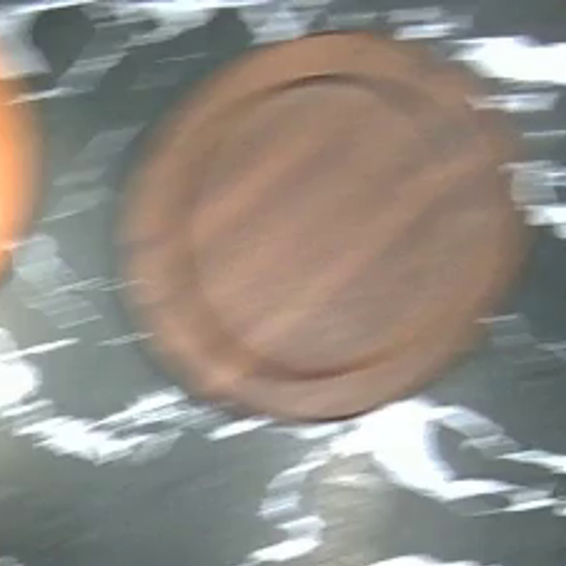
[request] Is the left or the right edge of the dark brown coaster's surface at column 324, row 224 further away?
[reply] Right.
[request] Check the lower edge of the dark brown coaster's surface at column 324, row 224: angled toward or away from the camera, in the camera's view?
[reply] Toward.
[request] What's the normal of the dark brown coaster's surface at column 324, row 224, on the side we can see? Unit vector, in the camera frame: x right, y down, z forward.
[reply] x=0.18, y=-0.14, z=-0.97
